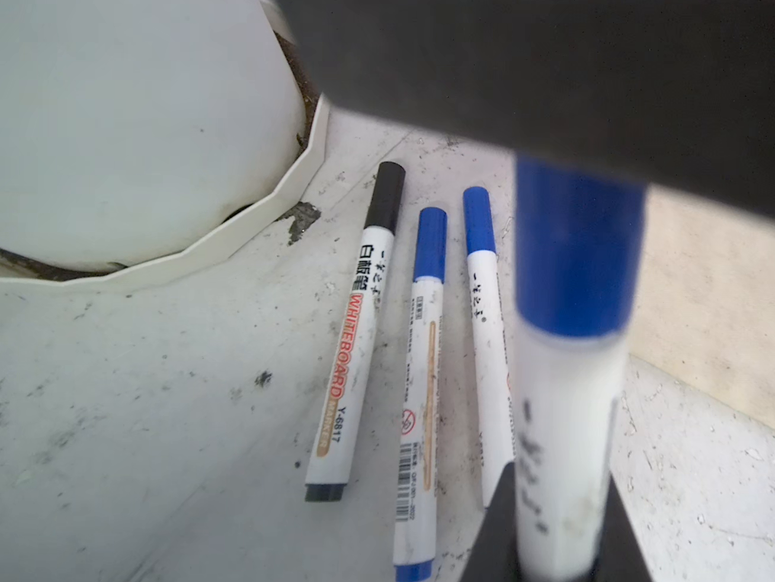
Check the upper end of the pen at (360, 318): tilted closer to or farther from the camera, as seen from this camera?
Farther
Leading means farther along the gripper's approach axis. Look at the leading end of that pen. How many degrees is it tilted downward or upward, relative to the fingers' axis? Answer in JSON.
{"direction": "up", "degrees": 38}
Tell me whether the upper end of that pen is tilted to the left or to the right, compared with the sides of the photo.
Right
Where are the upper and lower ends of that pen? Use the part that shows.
(393, 162) and (322, 501)
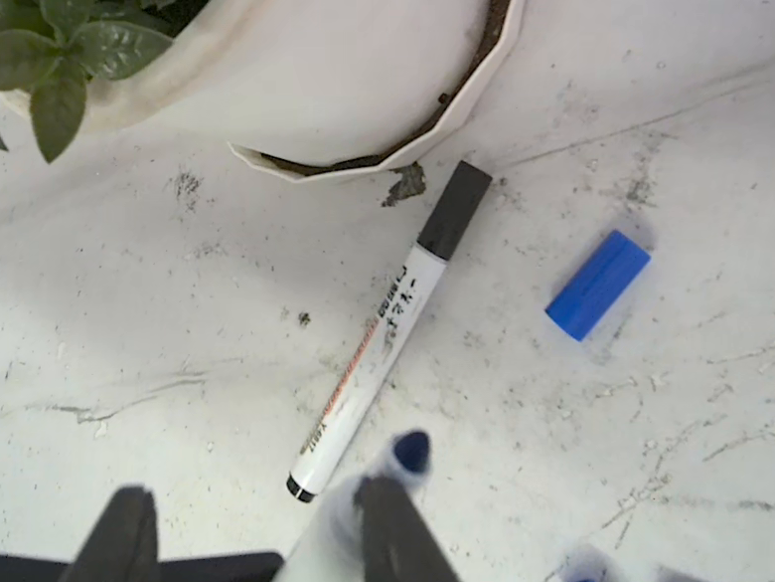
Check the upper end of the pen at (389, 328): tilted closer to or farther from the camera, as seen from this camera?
Closer
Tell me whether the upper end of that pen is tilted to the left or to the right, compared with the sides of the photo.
Right
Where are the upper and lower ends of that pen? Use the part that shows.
(477, 168) and (296, 498)
